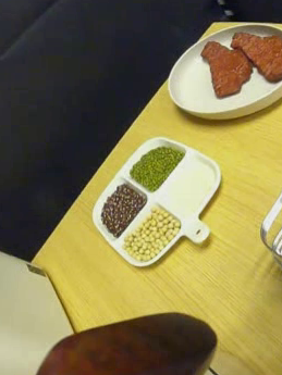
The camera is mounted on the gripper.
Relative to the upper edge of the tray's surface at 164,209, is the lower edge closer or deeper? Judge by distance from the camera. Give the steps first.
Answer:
Normal (right, down, forward): x=-0.66, y=-0.45, z=-0.61
Result: Closer.
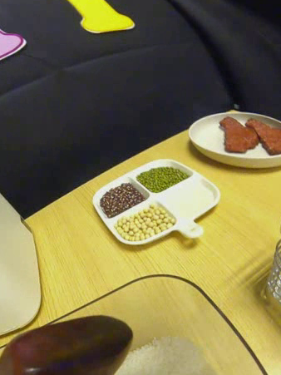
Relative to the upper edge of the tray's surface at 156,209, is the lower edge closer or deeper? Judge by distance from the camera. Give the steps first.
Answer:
Normal (right, down, forward): x=-0.35, y=-0.77, z=-0.54
Result: Closer.
